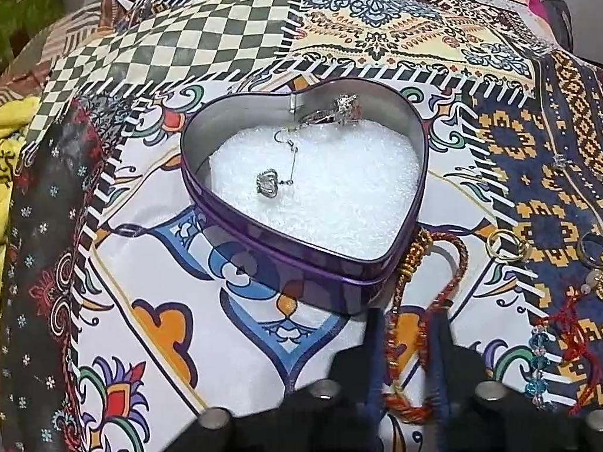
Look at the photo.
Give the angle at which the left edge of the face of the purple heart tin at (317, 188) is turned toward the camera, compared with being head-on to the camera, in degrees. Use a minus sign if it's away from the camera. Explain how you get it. Normal (right, down, forward): x=-0.07, y=-0.68, z=-0.73
Result: -3
